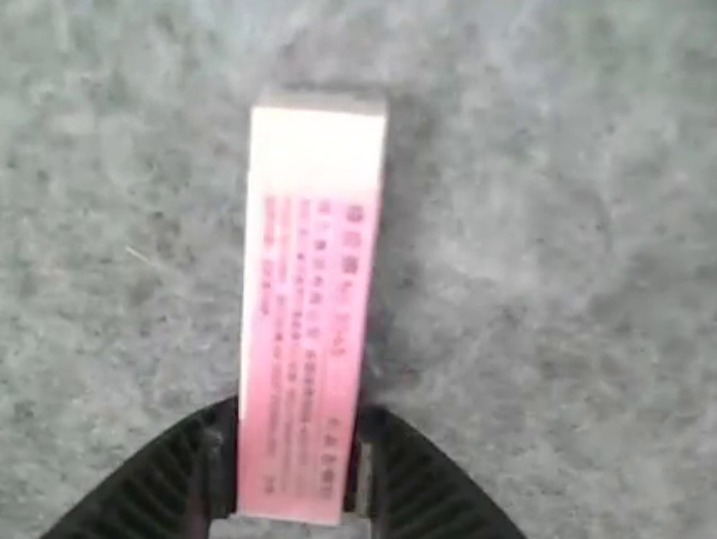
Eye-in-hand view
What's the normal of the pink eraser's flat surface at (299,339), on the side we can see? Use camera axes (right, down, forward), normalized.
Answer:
[-0.08, 0.47, -0.88]
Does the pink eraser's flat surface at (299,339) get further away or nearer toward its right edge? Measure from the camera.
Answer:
Nearer
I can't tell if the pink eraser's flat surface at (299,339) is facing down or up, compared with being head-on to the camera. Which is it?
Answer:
Down
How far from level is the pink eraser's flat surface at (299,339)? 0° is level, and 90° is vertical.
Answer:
7°
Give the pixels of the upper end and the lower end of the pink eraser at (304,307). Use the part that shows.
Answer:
(320,93) and (288,522)
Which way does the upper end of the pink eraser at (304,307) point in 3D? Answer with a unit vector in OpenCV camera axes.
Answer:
[0.10, -0.88, -0.47]
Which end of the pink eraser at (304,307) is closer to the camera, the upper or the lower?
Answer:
Upper
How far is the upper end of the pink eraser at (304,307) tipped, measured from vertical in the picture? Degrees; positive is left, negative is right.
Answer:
-4
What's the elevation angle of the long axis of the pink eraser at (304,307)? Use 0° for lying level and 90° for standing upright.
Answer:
6°
